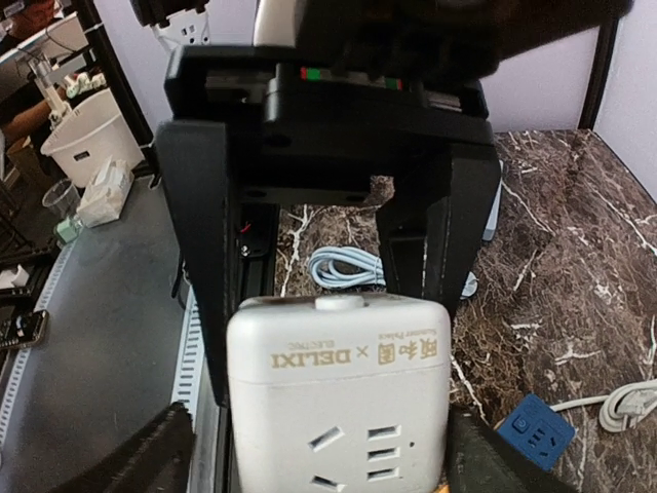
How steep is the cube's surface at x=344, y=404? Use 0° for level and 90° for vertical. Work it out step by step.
Normal (right, down, forward): x=0.17, y=-0.06, z=-0.98
Up: x=-0.14, y=-0.64, z=-0.75
Result: 41 degrees.
